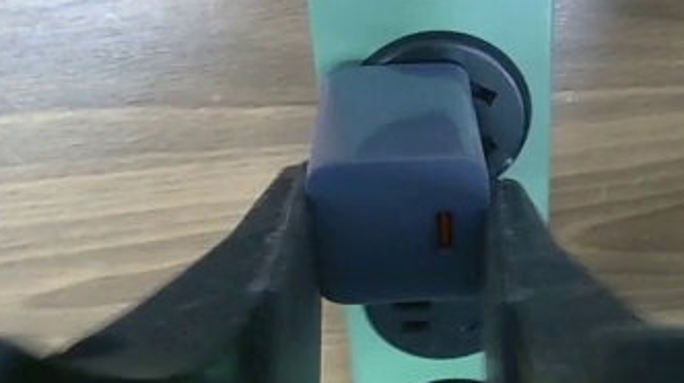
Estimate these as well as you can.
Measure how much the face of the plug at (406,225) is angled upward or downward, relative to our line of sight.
33° downward
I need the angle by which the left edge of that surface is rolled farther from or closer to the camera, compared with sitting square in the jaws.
3° closer to the camera
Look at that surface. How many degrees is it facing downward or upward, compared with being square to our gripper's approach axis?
26° upward
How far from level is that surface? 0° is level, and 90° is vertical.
3°
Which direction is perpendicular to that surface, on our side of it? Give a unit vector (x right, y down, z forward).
[-0.06, 0.52, -0.86]
